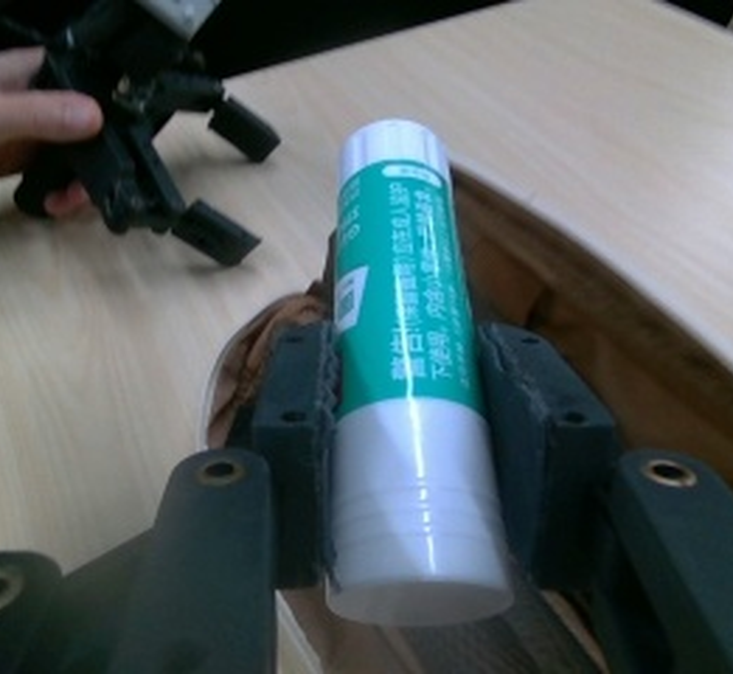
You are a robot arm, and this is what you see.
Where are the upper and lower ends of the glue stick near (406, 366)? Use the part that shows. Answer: (396, 119) and (416, 624)
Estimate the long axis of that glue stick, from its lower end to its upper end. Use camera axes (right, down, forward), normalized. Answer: [0.00, -0.82, 0.58]
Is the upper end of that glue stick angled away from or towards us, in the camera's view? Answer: Away from us
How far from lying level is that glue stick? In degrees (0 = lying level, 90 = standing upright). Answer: 5 degrees
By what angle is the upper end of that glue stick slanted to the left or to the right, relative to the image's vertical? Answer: 2 degrees to the left
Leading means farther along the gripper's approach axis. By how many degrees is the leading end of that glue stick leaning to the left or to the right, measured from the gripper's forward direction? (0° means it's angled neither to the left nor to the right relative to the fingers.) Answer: 1 degree to the right
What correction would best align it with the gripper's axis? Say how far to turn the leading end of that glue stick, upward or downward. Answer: Turn it 37 degrees downward
